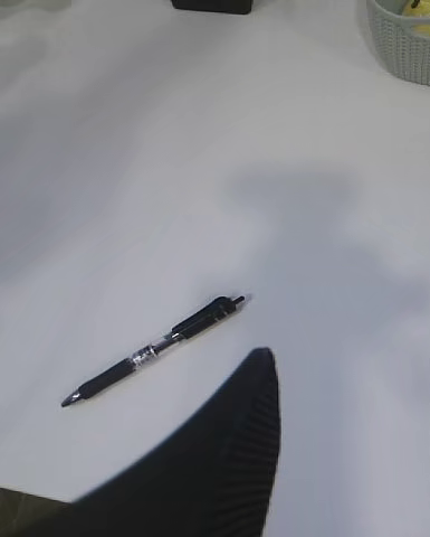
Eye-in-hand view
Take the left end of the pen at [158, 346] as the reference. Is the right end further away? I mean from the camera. no
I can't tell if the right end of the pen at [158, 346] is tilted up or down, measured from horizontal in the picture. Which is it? up
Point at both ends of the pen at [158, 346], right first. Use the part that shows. [242, 294] and [62, 407]
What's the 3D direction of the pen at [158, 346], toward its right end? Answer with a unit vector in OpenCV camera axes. x=0.84, y=-0.53, z=-0.08
